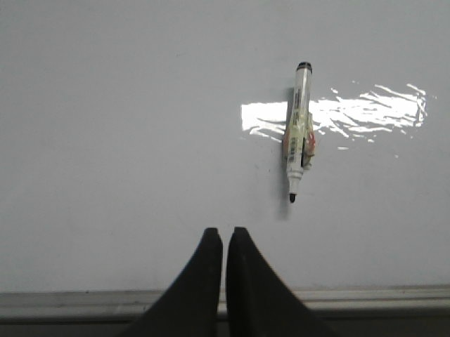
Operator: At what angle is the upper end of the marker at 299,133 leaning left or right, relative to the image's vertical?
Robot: 5 deg right
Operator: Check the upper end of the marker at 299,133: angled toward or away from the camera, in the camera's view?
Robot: Away
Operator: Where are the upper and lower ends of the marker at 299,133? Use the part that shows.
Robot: 305,62 and 293,202
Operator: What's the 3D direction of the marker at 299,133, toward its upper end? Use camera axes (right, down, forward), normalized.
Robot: (0.14, -0.95, 0.28)
